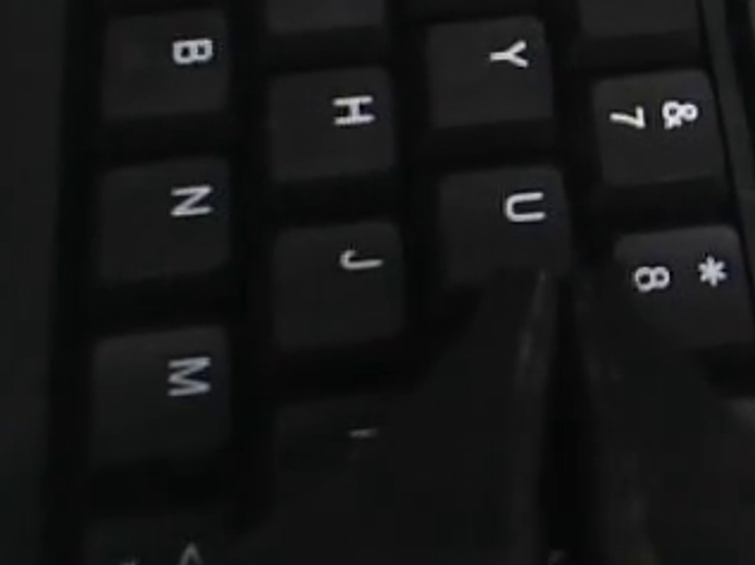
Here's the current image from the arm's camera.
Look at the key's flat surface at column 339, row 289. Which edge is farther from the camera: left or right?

Left

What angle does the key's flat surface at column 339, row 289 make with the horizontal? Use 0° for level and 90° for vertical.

2°

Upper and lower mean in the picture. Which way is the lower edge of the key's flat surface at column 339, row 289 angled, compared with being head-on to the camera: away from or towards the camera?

Towards

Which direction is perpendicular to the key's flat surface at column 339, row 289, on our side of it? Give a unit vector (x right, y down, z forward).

x=-0.11, y=-0.25, z=-0.96

